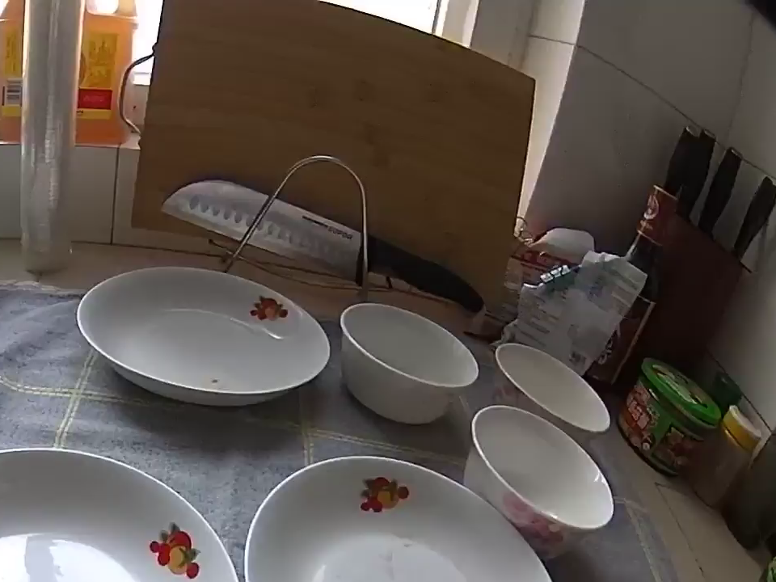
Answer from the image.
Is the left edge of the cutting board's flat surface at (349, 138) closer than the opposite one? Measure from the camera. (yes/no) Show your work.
Normal (right, down, forward): x=0.32, y=0.14, z=-0.94
Result: yes

